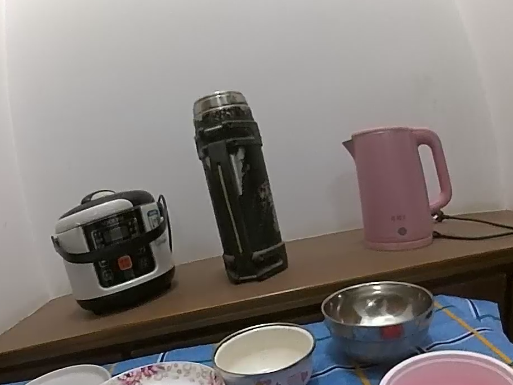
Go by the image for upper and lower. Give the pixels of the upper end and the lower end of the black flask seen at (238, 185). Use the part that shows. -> (216, 91) and (259, 280)
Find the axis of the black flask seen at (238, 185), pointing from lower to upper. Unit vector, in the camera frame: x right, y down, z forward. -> [-0.21, -0.98, 0.00]
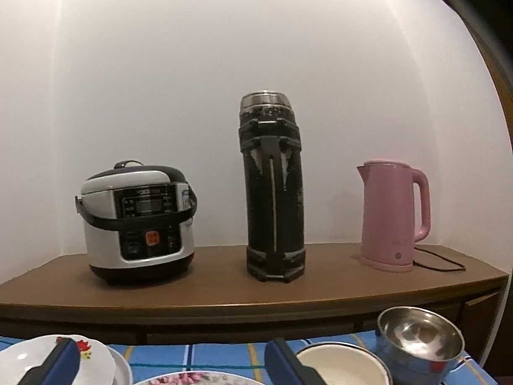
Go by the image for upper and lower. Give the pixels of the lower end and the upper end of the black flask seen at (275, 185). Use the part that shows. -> (277, 282) and (263, 90)
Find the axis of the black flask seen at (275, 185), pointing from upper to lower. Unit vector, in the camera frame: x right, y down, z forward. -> [0.05, 1.00, -0.02]
